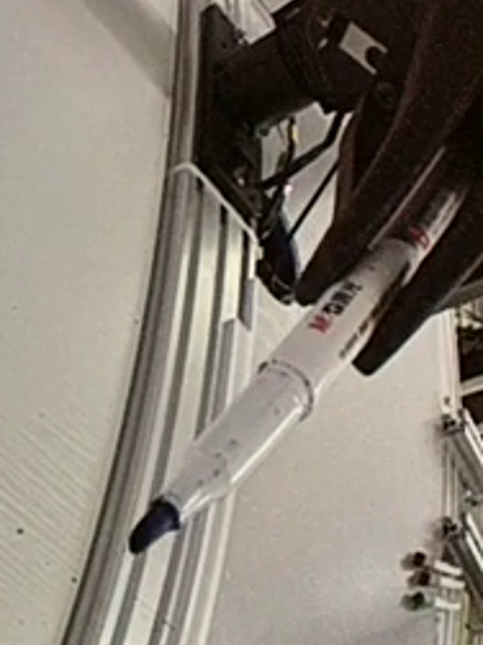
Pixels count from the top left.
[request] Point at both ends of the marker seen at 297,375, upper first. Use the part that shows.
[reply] 443,180 and 130,548
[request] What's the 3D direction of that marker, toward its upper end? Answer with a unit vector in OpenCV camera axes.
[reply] [0.50, -0.47, 0.73]
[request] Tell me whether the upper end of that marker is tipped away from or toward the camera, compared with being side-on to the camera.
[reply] Away.
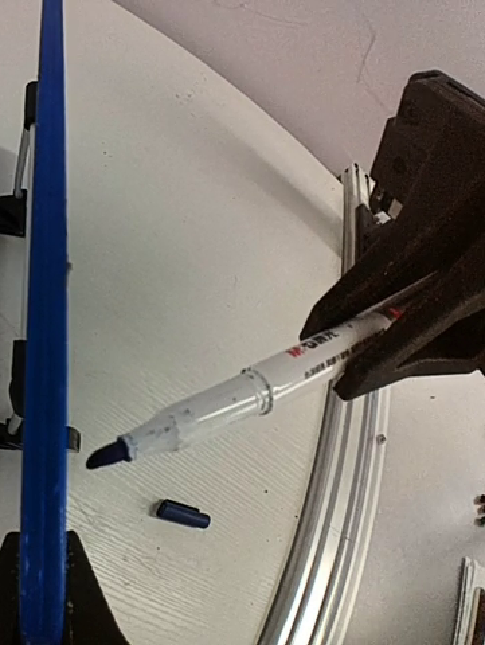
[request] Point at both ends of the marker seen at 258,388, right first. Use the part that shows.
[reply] 419,293 and 88,468
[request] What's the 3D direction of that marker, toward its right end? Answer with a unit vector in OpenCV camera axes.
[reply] [0.75, -0.31, 0.59]
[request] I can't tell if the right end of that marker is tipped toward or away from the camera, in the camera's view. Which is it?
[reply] Away.
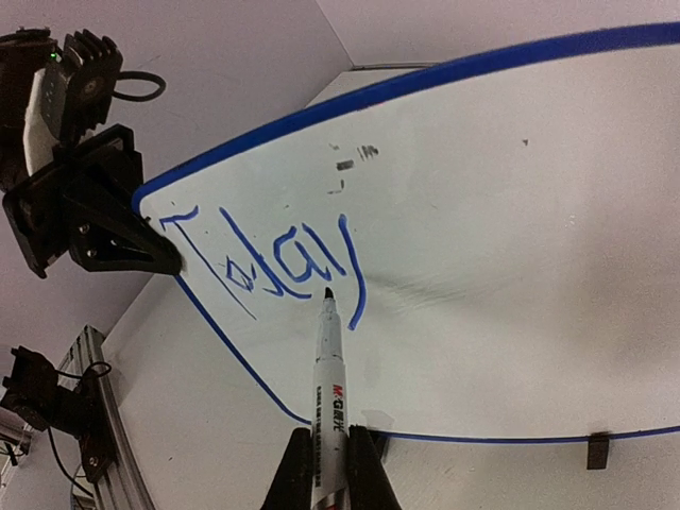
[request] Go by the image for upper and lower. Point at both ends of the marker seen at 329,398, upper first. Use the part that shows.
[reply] 330,288 and 327,509
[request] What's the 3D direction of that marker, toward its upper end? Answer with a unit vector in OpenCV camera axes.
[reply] [-0.01, -0.52, 0.86]
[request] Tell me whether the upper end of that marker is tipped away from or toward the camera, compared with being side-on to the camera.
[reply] Away.
